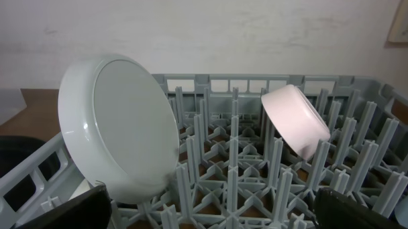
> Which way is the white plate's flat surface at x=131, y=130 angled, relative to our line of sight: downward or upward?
Up.
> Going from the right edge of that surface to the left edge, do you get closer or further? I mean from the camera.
Closer.
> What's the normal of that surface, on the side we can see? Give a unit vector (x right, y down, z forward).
(0.91, -0.30, -0.30)
